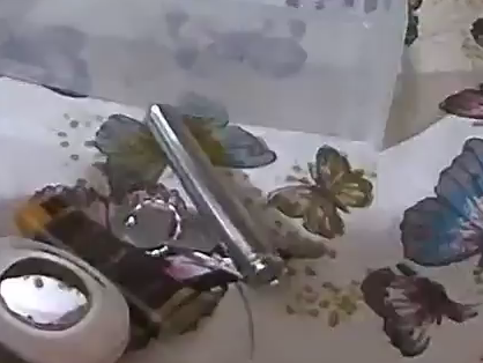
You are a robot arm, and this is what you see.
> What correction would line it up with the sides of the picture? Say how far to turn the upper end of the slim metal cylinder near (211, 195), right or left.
turn it right by 34°
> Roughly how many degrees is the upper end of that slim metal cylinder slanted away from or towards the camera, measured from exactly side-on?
away from the camera by 39°
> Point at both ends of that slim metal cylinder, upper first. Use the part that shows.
(153, 105) and (272, 283)
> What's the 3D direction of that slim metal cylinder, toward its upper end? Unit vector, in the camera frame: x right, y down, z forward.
x=-0.45, y=-0.66, z=0.61
